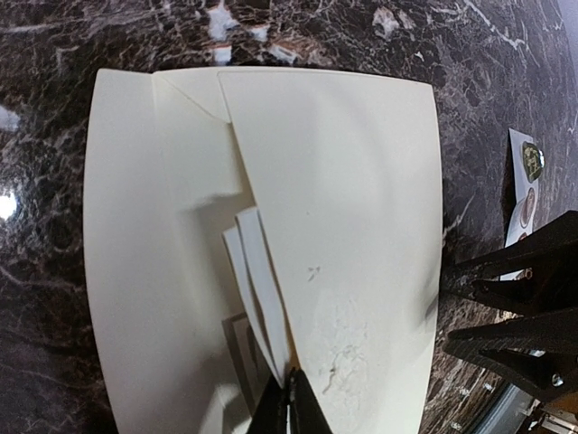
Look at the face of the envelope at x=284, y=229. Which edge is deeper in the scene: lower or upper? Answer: Lower.
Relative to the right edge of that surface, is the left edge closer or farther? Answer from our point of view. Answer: Closer.
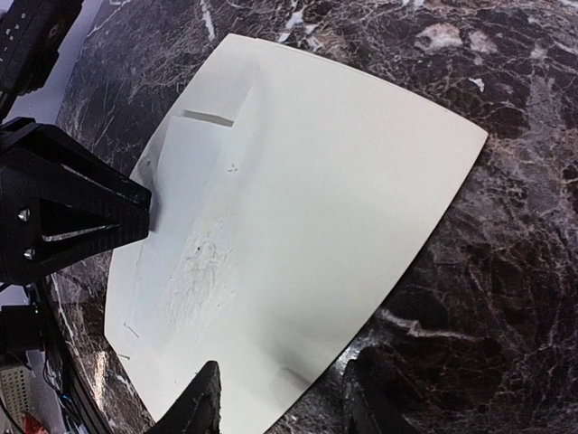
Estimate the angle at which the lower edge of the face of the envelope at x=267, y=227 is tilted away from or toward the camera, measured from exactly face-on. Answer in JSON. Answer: {"direction": "toward", "degrees": 4}
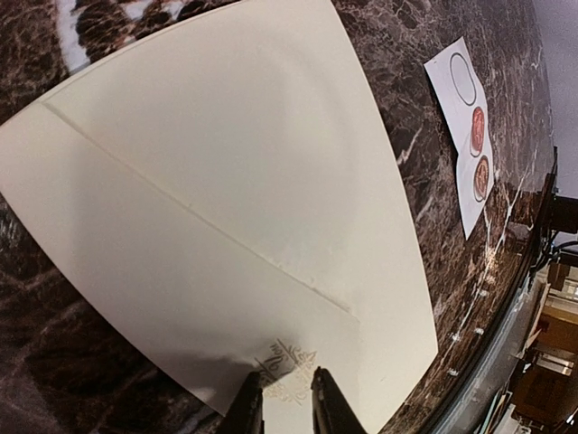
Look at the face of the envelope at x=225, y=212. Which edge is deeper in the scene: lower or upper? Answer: Lower.
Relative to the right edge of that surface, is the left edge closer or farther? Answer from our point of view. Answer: Closer.
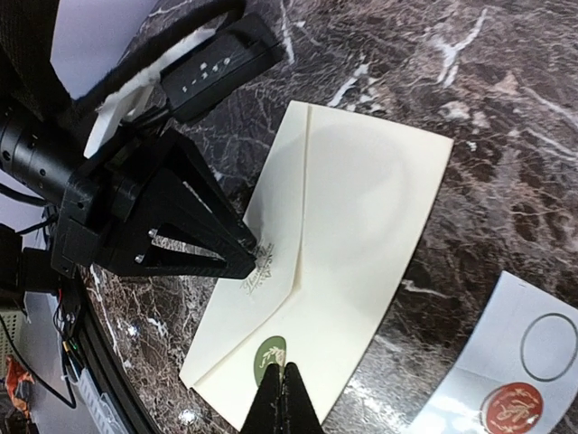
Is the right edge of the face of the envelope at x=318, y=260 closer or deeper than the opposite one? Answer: Closer.
